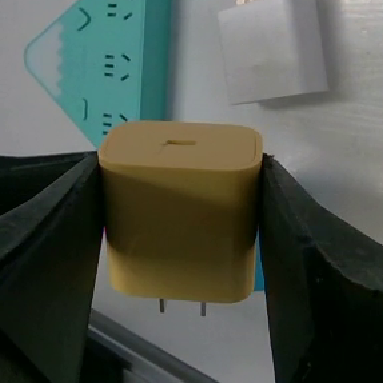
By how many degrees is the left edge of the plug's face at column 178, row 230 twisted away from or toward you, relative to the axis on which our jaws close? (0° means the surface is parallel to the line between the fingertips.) 6° away from me
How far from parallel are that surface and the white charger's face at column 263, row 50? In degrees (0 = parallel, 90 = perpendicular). 37°
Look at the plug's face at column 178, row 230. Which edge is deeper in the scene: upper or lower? the lower edge
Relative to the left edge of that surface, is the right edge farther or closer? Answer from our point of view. closer
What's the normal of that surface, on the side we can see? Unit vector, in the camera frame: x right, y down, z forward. [-0.13, 0.51, -0.85]
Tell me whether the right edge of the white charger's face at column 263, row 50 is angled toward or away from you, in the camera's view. toward me
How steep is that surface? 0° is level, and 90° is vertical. 1°
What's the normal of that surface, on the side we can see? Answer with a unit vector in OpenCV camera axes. [-0.66, 0.18, -0.73]
